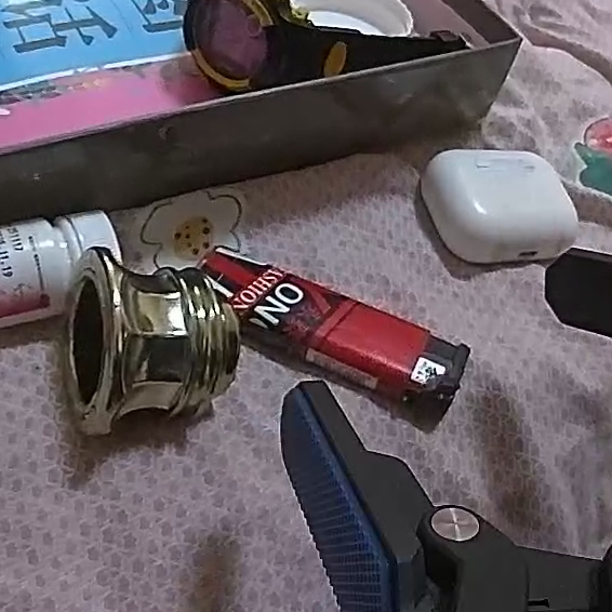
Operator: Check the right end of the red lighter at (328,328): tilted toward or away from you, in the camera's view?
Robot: Toward me.
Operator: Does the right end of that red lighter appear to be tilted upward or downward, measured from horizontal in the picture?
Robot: Downward.
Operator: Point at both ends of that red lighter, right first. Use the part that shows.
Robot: (454,396) and (200,260)
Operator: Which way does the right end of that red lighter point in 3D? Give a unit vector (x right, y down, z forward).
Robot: x=0.86, y=0.45, z=-0.22
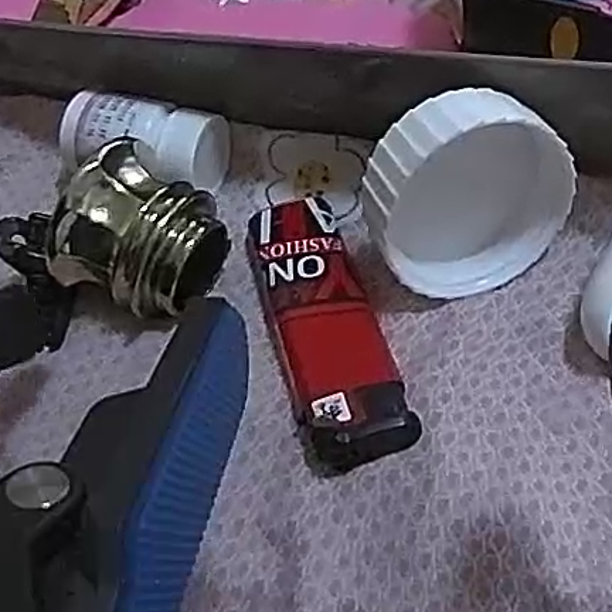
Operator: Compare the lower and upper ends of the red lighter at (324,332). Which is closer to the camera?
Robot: The lower end.
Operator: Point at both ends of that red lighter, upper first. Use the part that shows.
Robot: (280,203) and (371,461)
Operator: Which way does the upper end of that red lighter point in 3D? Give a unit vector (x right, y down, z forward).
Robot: x=-0.23, y=-0.71, z=0.67
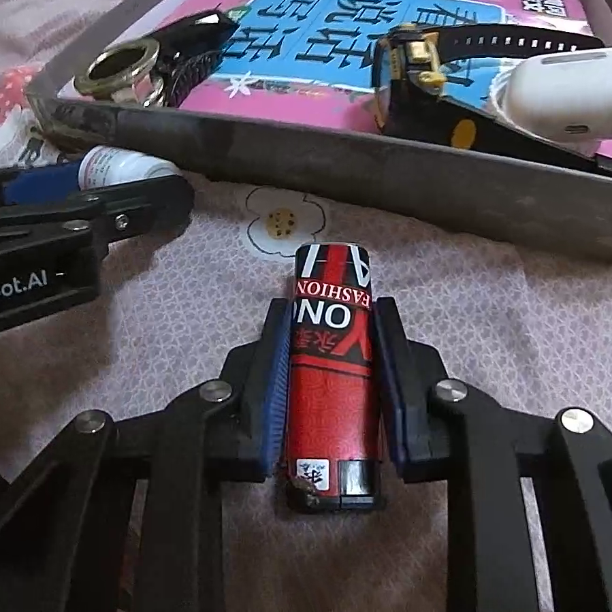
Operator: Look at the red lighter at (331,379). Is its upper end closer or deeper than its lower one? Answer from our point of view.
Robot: Deeper.
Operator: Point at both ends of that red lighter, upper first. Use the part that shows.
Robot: (336,243) and (326,512)
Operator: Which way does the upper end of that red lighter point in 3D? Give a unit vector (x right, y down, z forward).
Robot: x=0.07, y=-0.86, z=0.51
